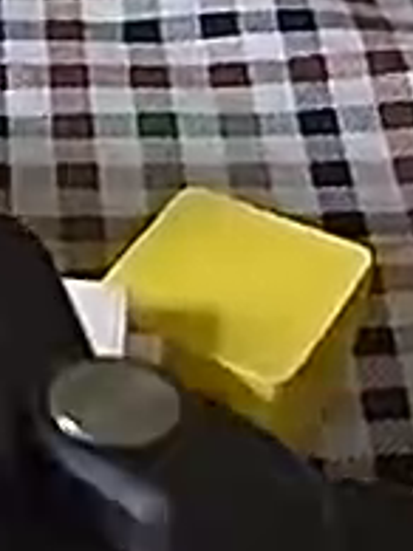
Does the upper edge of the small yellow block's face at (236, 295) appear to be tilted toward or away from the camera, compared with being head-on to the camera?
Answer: away from the camera
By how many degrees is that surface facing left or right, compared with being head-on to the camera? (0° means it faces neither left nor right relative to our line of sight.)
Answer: 10 degrees right
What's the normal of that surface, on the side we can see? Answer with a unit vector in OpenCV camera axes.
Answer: x=0.11, y=-0.74, z=-0.67
